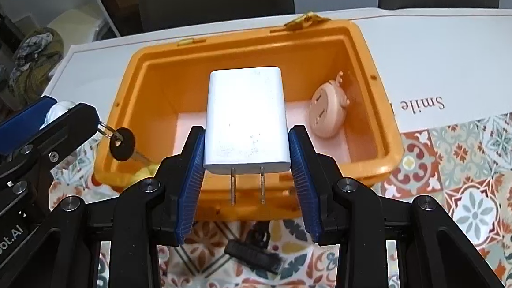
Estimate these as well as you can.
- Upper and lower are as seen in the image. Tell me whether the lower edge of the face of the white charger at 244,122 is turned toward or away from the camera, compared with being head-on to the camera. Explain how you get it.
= Normal (right, down, forward): x=-0.02, y=-0.30, z=-0.95
Result: Toward the camera.
